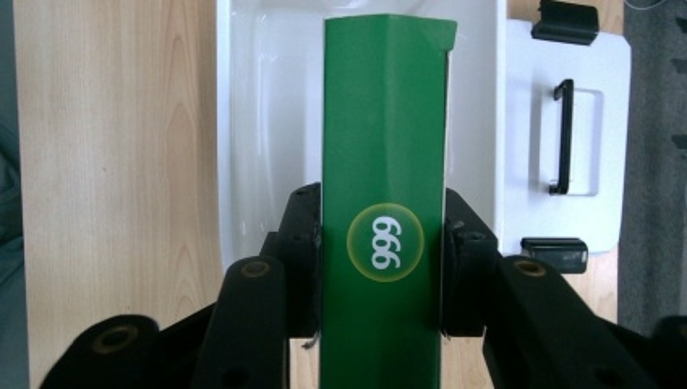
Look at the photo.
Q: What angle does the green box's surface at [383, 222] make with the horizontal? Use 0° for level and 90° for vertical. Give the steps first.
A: Normal (right, down, forward): [-0.03, 0.04, -1.00]
Up: [0.16, 0.04, -0.99]
Result: 11°
